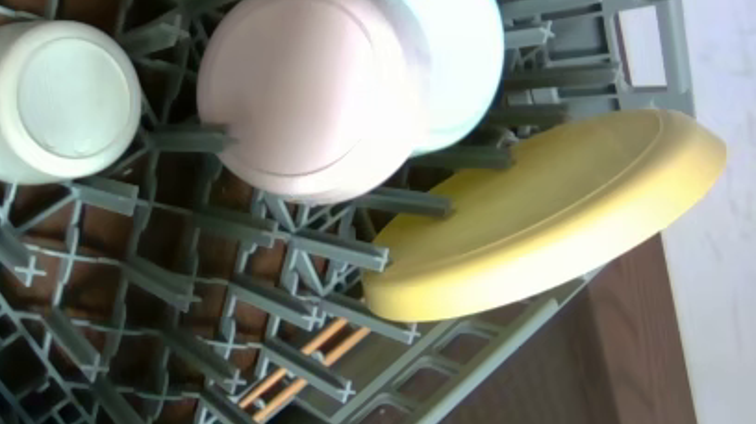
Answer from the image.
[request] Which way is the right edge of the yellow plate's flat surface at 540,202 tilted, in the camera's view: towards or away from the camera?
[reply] towards the camera
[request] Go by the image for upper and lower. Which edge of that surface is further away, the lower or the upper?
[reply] the upper edge
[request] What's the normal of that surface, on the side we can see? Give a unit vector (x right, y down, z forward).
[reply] (-0.49, -0.81, -0.33)
